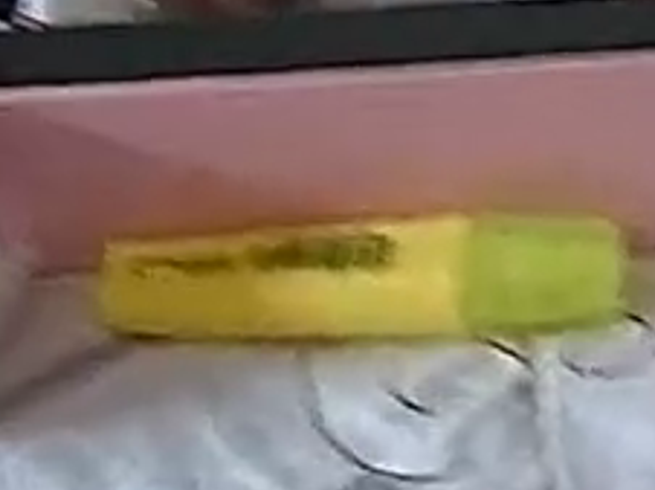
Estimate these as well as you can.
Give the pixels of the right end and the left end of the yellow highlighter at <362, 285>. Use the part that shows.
<634, 271> and <91, 295>
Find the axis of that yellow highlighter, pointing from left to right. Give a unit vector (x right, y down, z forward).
[0.96, -0.05, -0.27]
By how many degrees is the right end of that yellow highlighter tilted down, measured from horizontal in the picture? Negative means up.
-3
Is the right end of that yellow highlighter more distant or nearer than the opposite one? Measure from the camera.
Nearer.
